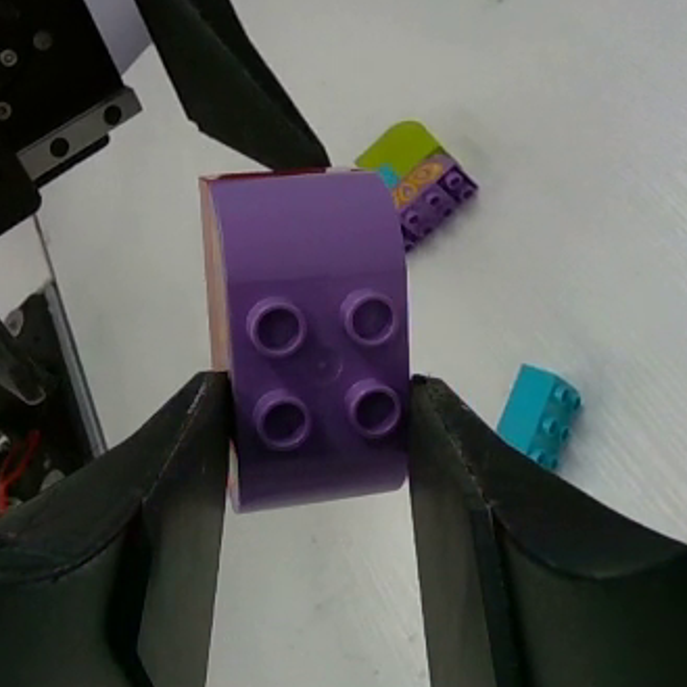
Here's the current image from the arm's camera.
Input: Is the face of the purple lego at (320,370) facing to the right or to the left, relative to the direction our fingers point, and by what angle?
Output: 14 degrees right.
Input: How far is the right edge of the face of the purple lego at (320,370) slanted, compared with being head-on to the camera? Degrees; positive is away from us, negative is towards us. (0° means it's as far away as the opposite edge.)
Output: 10
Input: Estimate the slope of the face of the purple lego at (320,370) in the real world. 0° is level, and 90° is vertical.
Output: 55 degrees.
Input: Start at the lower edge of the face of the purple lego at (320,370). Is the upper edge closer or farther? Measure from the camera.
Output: Closer.
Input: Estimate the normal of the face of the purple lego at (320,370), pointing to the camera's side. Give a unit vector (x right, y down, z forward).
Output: x=0.20, y=0.22, z=-0.95
